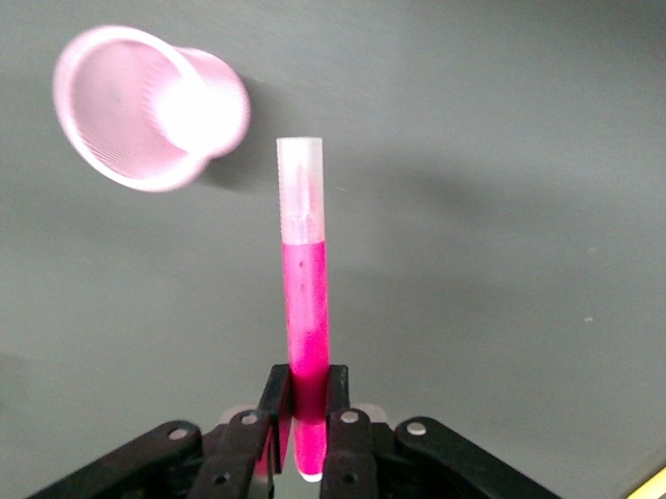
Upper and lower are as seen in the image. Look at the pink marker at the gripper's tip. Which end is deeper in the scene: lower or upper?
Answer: The lower end.
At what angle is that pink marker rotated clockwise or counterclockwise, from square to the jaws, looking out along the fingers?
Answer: Counterclockwise by 1 degree.
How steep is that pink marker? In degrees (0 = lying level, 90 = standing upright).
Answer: 15 degrees.
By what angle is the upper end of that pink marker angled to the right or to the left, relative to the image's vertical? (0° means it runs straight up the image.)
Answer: To the left by 3 degrees.
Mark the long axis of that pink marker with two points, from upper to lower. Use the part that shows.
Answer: column 297, row 138 and column 316, row 480
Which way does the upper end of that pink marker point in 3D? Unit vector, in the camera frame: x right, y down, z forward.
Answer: [-0.04, -0.99, -0.12]
